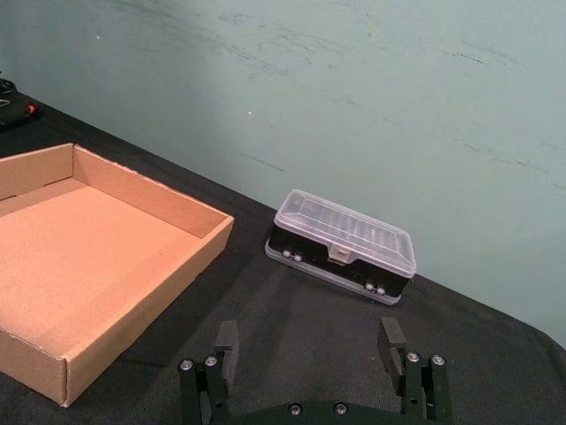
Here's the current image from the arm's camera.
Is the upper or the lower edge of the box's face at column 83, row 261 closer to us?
lower

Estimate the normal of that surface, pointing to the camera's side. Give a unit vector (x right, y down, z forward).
x=0.31, y=-0.84, z=-0.45

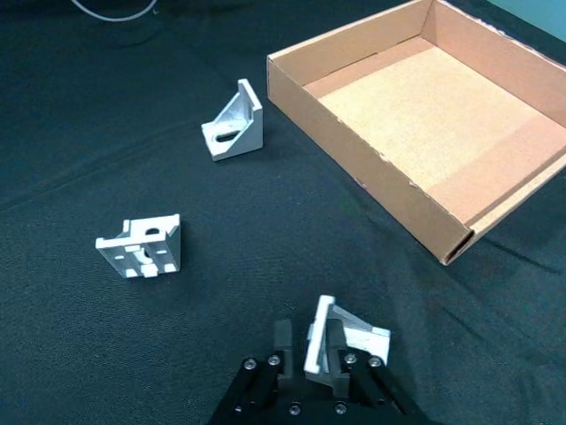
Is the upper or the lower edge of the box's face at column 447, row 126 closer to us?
lower

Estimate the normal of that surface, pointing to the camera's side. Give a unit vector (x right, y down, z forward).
x=0.05, y=-0.55, z=-0.83

